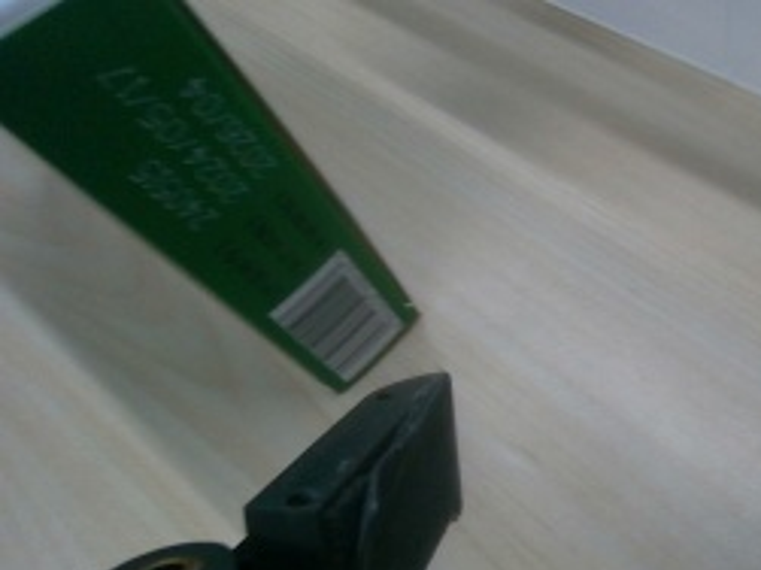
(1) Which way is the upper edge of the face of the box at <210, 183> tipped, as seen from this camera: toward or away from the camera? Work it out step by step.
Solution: Normal (right, down, forward): (0.52, 0.48, -0.70)
Result: toward
